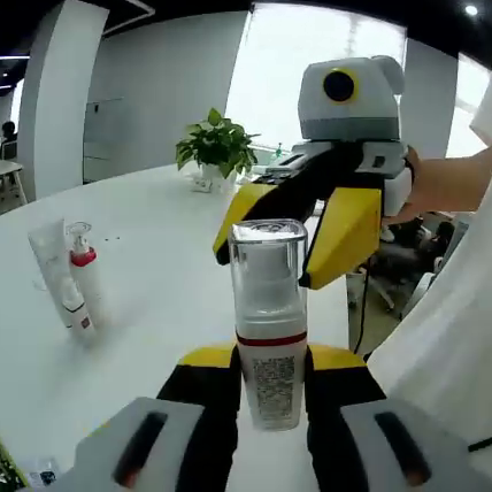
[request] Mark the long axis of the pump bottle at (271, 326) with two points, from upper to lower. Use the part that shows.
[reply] (266, 219) and (276, 430)
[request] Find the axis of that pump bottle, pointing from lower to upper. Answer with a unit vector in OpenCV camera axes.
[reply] x=-0.06, y=-0.98, z=-0.18
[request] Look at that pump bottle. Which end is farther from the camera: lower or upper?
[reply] lower
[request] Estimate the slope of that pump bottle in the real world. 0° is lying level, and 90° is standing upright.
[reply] 70 degrees
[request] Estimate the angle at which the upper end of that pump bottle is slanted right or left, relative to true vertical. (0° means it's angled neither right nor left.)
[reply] 16 degrees left
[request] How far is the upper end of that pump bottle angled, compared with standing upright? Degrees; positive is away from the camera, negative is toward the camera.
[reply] 13
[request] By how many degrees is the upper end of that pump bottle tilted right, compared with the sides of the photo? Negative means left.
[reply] -3
